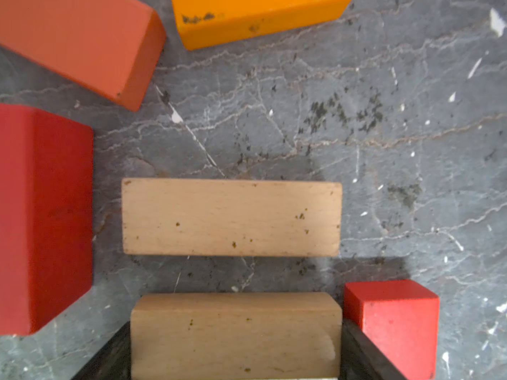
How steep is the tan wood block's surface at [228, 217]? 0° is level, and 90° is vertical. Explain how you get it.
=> Normal (right, down, forward): x=0.09, y=0.06, z=-0.99
Up: x=0.09, y=0.07, z=-0.99
Result: 0 degrees
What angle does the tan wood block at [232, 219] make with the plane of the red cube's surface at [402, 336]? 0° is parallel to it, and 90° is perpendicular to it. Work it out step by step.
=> Ends: right [342, 218]; left [120, 219]
Axis, left to right (right, down, forward): x=1.00, y=0.00, z=0.09
Other normal: x=0.07, y=0.06, z=-1.00
Result: 1 degree
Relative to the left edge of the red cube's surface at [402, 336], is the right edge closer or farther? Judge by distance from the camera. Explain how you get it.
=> Normal (right, down, forward): x=0.07, y=0.06, z=-1.00
Result: farther
